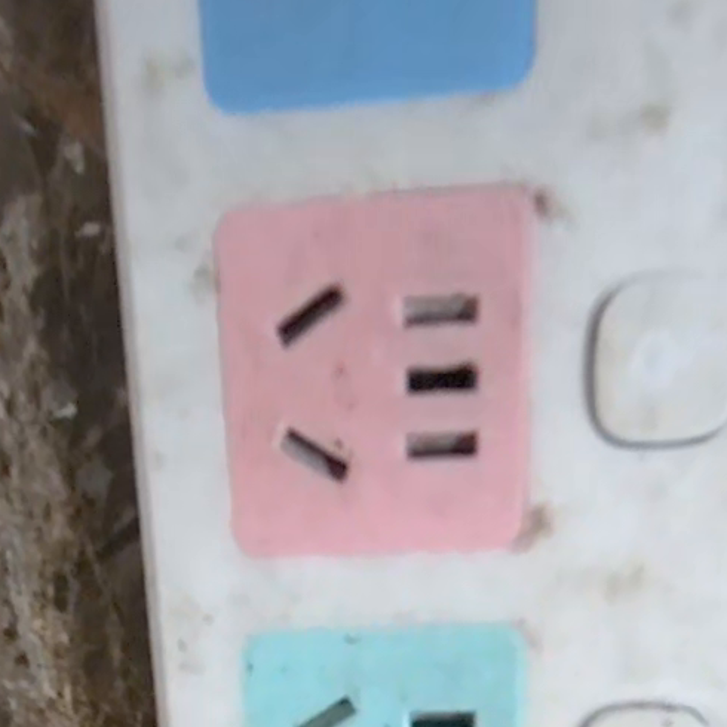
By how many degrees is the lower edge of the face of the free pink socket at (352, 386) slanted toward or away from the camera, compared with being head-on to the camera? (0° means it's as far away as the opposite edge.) toward by 5°
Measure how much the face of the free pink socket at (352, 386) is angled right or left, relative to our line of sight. left by 6°
